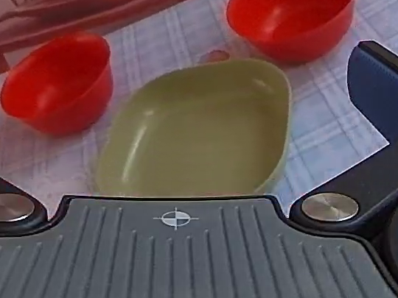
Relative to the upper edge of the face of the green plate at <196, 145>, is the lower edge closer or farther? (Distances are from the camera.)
closer

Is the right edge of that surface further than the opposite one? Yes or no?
no

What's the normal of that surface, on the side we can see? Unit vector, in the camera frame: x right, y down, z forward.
[-0.32, -0.57, -0.76]

